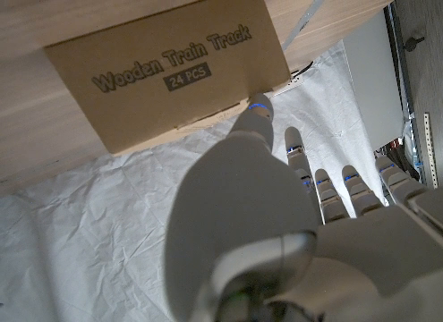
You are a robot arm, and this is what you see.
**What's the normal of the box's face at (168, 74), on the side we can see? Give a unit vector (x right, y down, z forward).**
(-0.02, 0.15, -0.99)

